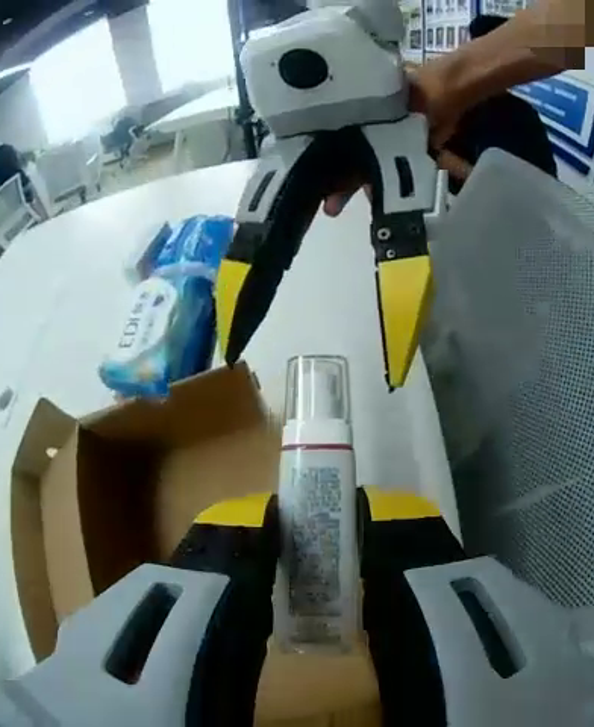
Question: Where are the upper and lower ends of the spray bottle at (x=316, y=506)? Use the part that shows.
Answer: (x=317, y=355) and (x=314, y=653)

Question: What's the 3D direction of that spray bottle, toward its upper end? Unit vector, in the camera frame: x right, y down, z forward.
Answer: x=0.03, y=-0.83, z=0.56

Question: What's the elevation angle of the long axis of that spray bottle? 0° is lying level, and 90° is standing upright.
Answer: 1°

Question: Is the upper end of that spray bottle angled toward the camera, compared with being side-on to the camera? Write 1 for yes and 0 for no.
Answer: 0

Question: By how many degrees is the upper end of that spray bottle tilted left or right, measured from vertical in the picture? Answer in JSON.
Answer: {"direction": "none", "degrees": 0}

